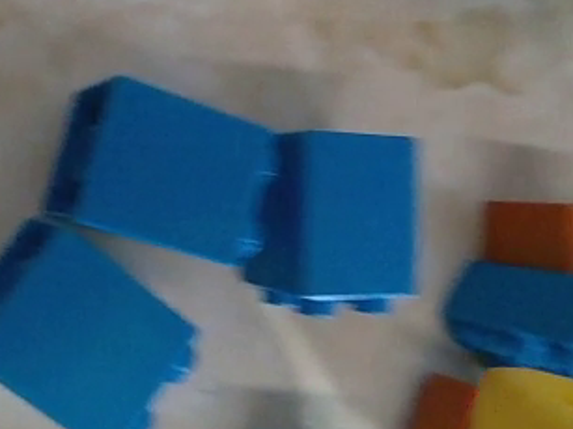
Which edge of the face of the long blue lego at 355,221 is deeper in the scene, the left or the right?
right
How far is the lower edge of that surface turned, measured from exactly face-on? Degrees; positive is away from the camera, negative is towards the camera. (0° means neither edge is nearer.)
2
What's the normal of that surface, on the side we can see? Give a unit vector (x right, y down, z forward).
[0.49, 0.03, -0.87]
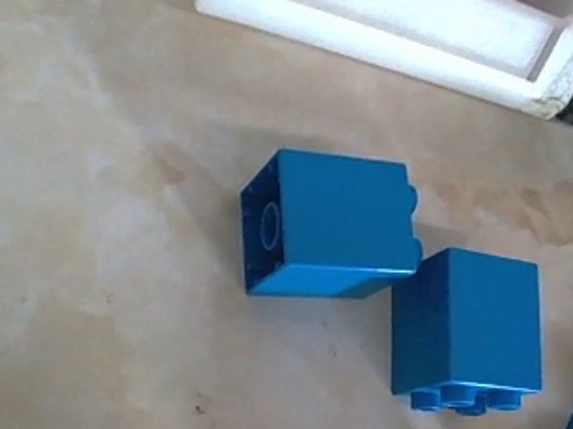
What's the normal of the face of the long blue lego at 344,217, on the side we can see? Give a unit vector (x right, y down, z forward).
[0.36, -0.33, -0.87]
